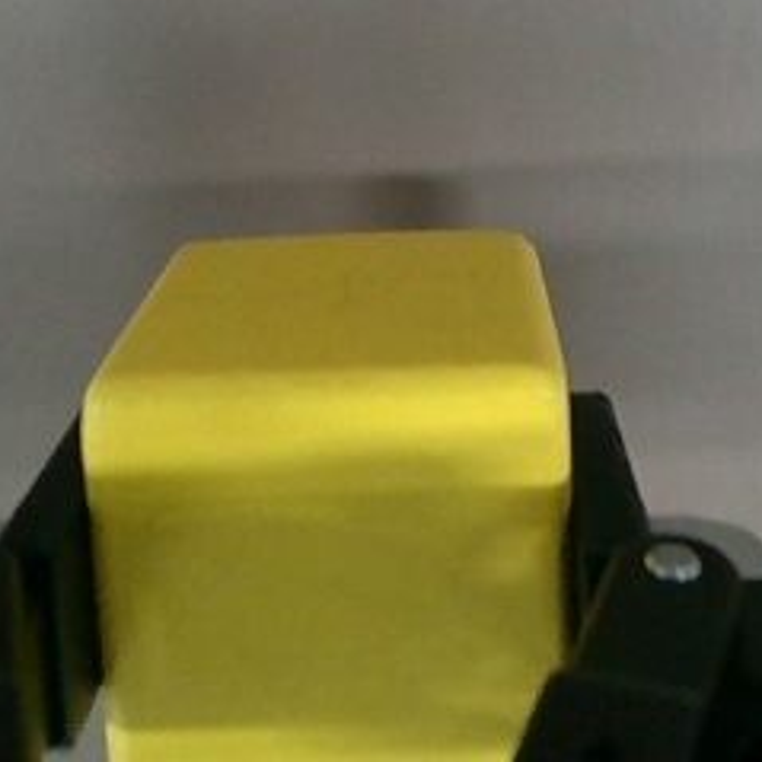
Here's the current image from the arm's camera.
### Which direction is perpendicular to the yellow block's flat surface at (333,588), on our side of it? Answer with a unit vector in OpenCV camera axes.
x=-0.05, y=0.44, z=-0.90

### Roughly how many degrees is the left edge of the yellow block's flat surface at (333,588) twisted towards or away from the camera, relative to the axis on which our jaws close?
1 deg away

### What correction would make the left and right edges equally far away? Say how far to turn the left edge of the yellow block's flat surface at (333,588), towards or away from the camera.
turn it 6 deg towards the camera

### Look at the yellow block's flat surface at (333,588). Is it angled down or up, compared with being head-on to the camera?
down

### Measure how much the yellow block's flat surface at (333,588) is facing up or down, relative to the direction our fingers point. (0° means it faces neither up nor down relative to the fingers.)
2 deg down

